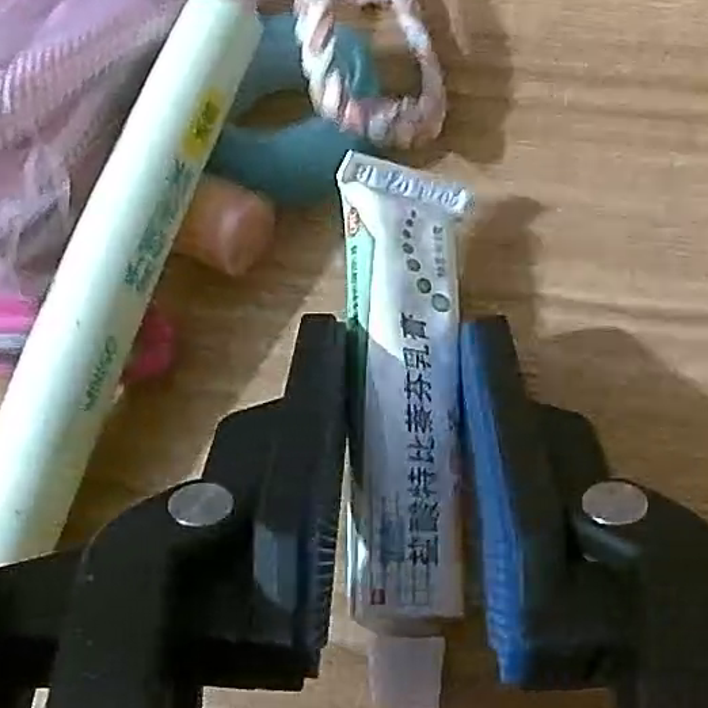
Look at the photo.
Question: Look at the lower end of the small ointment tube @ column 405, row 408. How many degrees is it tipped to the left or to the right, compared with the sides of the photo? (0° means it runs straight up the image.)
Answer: 2° to the right

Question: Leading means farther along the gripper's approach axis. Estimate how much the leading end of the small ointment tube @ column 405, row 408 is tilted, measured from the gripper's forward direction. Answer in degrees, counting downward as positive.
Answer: -43

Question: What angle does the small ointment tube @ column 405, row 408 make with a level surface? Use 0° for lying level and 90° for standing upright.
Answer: 9°

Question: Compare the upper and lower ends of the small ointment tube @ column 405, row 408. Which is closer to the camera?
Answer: the lower end

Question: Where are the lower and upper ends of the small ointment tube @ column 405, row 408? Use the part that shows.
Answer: column 412, row 662 and column 398, row 152

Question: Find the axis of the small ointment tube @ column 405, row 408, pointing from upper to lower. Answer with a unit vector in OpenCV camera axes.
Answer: [0.00, 0.95, -0.30]

